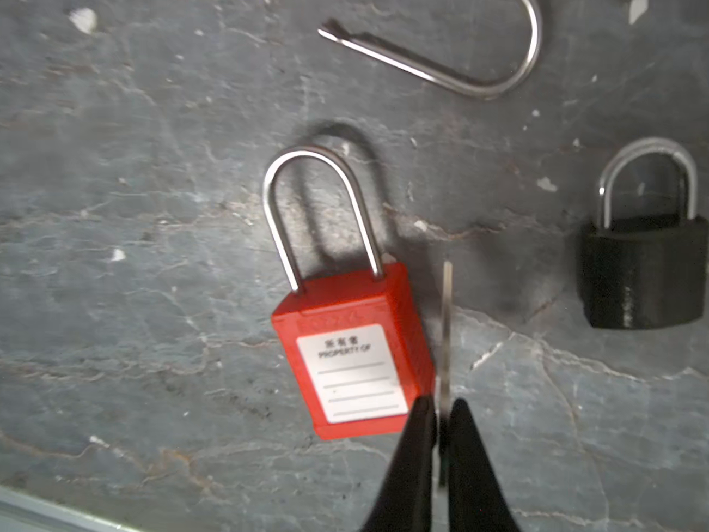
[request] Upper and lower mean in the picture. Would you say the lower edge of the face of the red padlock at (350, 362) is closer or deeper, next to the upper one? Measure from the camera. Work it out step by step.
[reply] Normal (right, down, forward): (-0.30, 0.44, -0.85)
Result: Deeper
